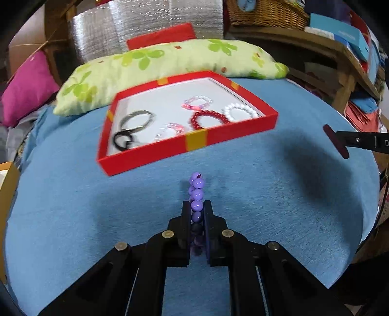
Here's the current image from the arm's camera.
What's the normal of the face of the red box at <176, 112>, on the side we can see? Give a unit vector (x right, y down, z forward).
x=-0.07, y=-0.68, z=-0.73
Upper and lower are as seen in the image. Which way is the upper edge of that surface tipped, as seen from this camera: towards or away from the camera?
Away.
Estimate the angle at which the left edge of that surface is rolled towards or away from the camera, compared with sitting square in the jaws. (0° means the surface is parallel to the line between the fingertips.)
5° away.
